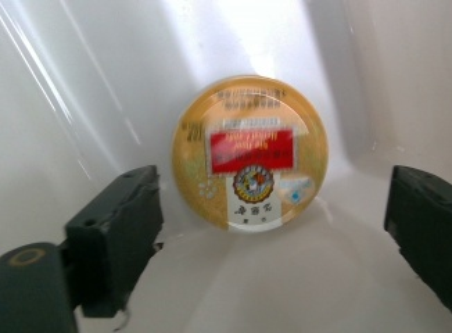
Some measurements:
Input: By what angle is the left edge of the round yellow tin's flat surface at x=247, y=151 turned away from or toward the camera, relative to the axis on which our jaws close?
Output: Toward by 6°
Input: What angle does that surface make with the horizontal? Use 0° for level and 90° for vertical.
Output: 6°
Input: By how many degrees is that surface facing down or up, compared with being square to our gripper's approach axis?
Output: Up by 7°
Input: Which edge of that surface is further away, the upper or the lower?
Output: Lower
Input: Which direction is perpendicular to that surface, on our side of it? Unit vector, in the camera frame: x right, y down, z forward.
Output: (0.03, 0.20, -0.98)
